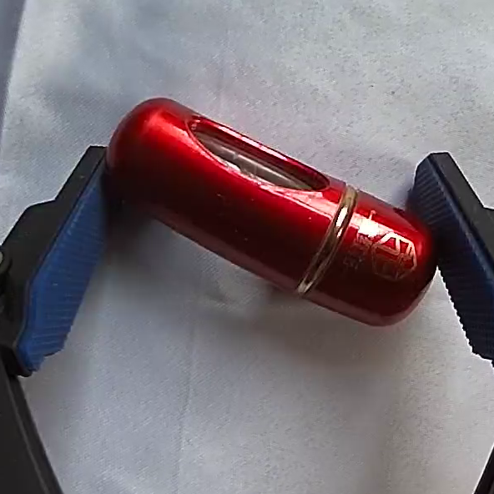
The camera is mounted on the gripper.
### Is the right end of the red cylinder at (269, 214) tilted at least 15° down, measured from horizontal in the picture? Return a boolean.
true

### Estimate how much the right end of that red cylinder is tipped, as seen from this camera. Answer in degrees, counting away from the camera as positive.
0

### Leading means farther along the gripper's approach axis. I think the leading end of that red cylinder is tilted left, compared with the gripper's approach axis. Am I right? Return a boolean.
true

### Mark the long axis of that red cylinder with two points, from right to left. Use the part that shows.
(427, 287) and (116, 129)

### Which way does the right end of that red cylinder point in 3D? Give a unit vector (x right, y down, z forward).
(0.88, 0.47, -0.01)

